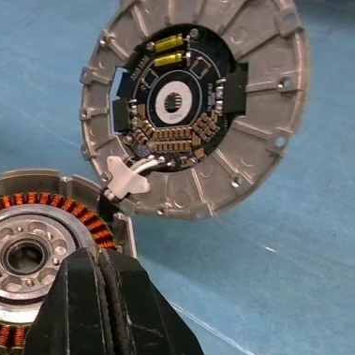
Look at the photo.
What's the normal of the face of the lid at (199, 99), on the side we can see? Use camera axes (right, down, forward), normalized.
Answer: x=-0.52, y=0.04, z=-0.86
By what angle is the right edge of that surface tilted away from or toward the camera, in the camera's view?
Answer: toward by 29 degrees
